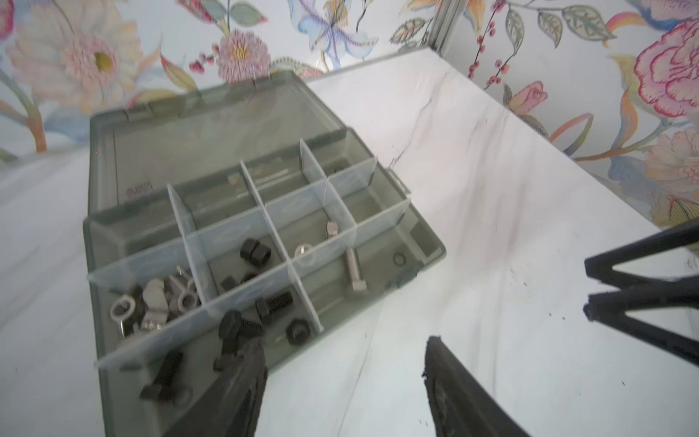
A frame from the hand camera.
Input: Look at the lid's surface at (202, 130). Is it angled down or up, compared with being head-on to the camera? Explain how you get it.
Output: Normal (right, down, forward): [0.11, -0.52, -0.85]
Result: Up.
